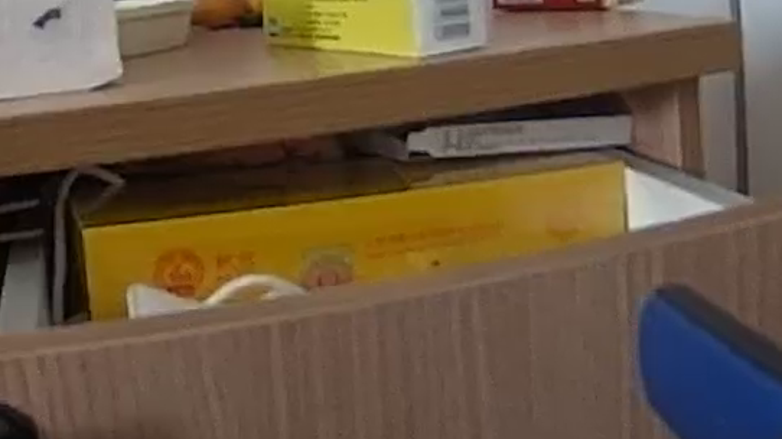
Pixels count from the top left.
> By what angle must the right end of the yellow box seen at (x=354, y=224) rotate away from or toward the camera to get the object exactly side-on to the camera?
turn it toward the camera by 19 degrees
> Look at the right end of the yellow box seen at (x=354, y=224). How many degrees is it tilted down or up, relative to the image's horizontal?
up by 4 degrees
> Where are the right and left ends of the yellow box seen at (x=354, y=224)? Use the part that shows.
(x=627, y=198) and (x=80, y=241)
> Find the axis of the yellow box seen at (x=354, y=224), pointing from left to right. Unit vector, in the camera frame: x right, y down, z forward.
(0.94, -0.07, 0.33)
